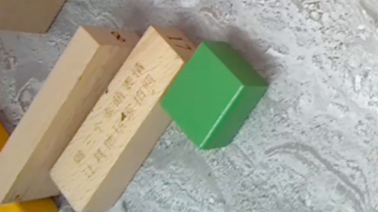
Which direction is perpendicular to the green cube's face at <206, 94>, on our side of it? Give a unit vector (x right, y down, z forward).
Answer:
[-0.70, -0.03, -0.72]
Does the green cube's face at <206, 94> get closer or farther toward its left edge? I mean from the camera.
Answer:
farther
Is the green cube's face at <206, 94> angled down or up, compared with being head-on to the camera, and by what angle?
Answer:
up by 3 degrees
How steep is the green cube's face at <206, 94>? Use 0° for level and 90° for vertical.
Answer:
1 degree
